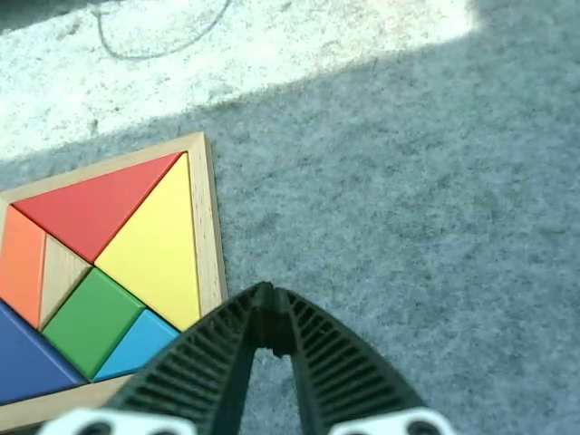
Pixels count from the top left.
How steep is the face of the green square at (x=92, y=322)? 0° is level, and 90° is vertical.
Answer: 1 degree
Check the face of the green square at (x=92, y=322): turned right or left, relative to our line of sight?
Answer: left
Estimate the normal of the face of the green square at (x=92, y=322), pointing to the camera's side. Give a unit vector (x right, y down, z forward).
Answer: x=-0.24, y=-0.40, z=-0.89
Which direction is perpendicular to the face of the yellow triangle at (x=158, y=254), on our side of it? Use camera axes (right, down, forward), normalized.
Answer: x=-0.23, y=-0.42, z=-0.88
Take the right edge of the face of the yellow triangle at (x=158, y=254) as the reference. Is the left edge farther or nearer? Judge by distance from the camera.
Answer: farther
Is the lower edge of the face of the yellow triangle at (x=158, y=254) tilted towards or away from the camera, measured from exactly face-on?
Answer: towards
